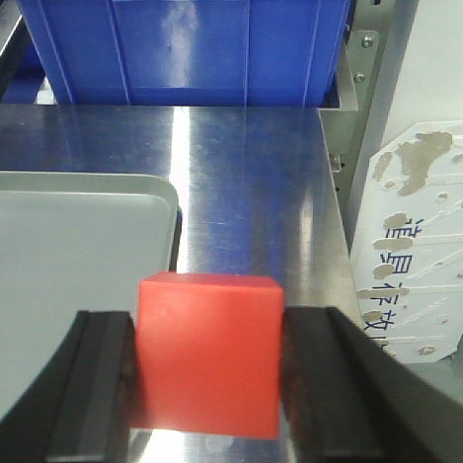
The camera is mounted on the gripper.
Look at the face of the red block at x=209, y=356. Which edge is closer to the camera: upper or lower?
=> Upper
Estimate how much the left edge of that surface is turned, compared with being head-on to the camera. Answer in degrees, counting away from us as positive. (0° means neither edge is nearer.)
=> 3
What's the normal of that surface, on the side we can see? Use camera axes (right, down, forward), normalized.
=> [0.00, 0.08, -1.00]
